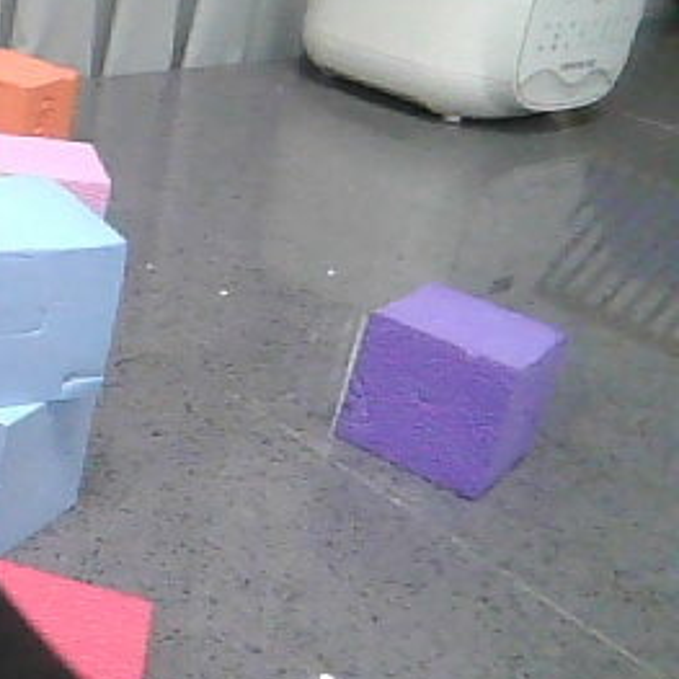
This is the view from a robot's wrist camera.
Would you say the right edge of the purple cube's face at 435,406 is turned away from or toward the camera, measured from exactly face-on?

toward

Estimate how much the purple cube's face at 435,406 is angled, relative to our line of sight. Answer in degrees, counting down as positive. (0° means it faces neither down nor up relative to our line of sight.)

18

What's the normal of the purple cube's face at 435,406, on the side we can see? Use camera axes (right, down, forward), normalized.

(-0.42, 0.26, -0.87)

